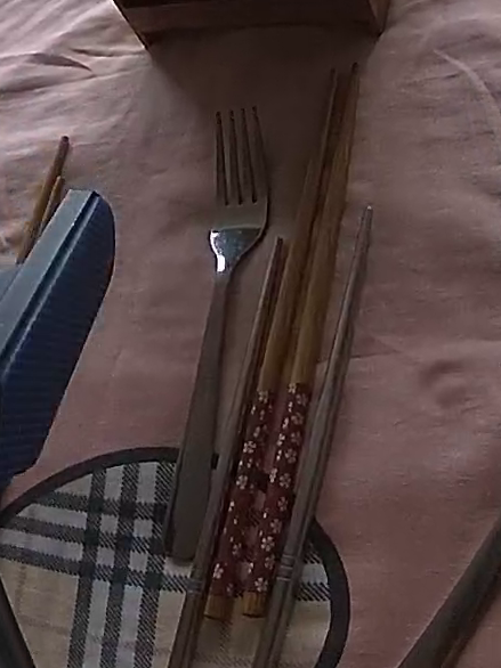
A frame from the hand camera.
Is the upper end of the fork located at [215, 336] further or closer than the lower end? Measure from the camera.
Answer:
Further.
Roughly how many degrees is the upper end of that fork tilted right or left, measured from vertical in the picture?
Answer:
10 degrees right.
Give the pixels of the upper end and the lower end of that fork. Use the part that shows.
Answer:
[256, 108] and [178, 560]
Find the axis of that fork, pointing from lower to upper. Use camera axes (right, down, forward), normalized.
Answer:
[0.13, -0.91, 0.40]
